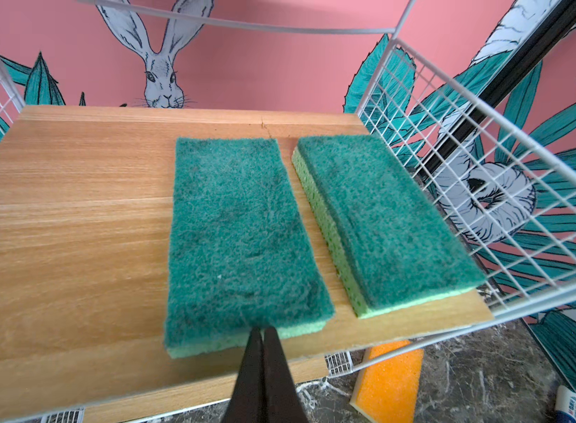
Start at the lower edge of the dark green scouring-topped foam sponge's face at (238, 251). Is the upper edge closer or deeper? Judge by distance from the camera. deeper
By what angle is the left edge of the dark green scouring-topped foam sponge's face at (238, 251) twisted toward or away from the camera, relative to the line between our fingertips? toward by 4 deg
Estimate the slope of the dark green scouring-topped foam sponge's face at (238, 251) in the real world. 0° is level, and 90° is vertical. 4 deg
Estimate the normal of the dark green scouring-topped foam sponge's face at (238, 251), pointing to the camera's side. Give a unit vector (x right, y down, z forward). [0.15, -0.62, -0.77]
